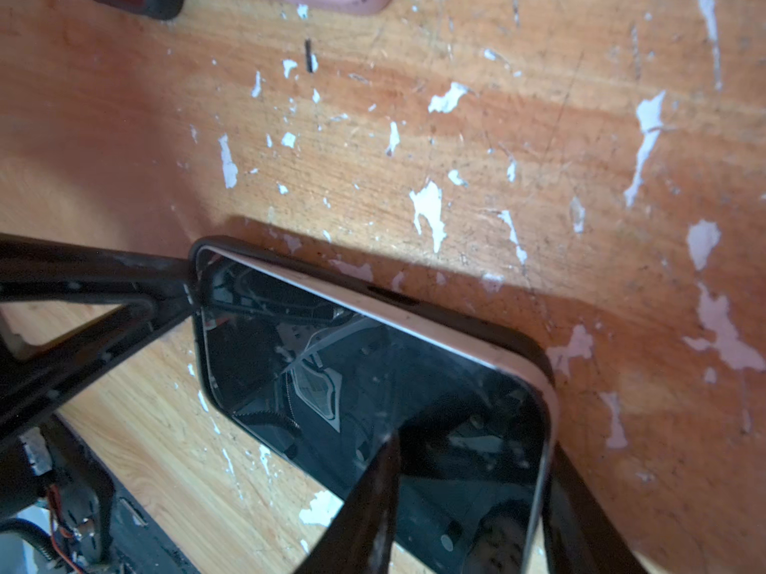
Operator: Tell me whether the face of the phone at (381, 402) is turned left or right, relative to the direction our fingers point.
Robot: Left
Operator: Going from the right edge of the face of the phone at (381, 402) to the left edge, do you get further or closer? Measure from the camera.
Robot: Further
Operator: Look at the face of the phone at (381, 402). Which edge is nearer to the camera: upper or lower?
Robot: The upper edge
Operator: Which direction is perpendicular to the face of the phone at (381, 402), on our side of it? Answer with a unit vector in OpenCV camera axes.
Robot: (-0.66, 0.23, -0.72)
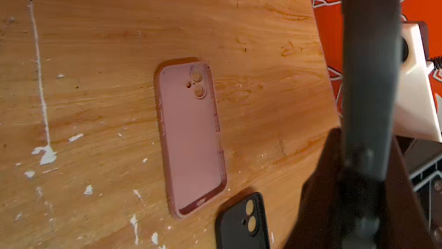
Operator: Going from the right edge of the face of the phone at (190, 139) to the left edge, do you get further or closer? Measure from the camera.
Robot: Closer
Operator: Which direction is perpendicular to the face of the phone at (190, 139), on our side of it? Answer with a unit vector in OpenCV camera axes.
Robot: (0.69, -0.16, -0.70)
